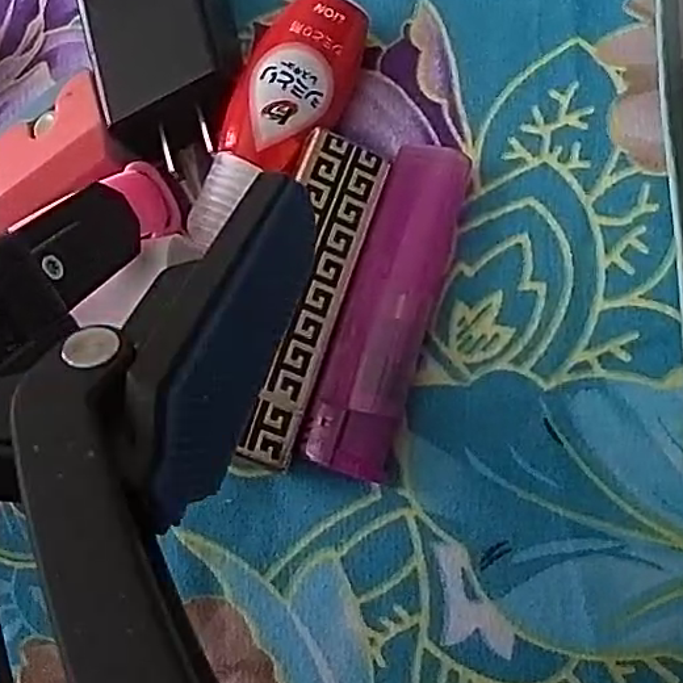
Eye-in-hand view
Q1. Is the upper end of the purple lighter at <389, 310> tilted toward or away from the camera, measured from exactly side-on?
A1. away

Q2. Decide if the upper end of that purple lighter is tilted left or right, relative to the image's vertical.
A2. right

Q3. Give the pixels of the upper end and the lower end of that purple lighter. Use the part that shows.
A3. <440, 144> and <342, 474>

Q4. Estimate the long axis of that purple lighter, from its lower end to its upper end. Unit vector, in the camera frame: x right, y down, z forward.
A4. x=0.30, y=-0.94, z=0.18

